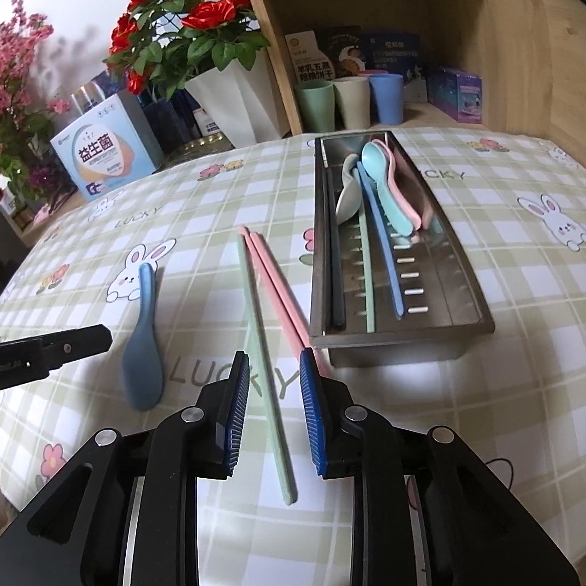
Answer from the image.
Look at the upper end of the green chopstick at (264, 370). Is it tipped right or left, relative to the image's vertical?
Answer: left
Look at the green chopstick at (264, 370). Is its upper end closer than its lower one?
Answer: no
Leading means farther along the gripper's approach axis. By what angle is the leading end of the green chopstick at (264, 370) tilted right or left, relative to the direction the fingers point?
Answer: 12° left
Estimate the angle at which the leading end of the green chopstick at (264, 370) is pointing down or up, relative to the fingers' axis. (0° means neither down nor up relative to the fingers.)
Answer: 32° up
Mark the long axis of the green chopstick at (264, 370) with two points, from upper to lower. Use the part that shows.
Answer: (240, 234) and (291, 504)
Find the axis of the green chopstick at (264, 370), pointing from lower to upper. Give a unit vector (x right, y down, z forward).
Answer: x=-0.22, y=-0.71, z=0.66
